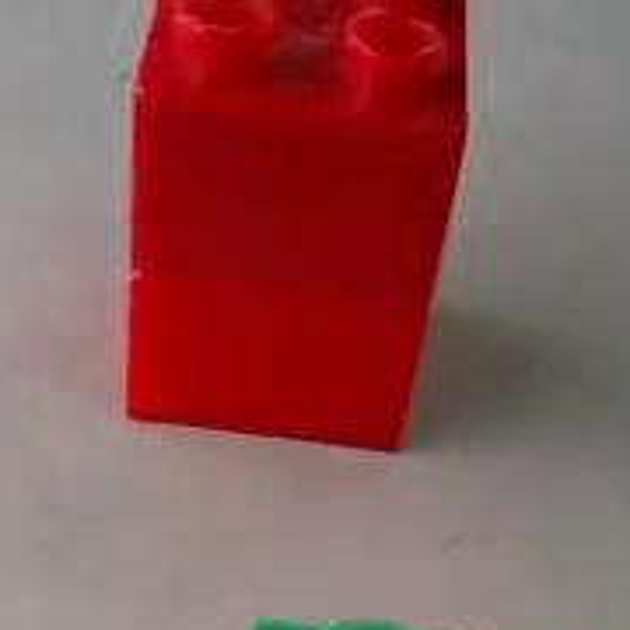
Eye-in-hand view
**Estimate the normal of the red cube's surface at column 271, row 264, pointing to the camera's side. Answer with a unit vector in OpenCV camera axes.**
[-0.06, 0.54, -0.84]

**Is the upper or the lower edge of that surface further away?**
The lower edge.

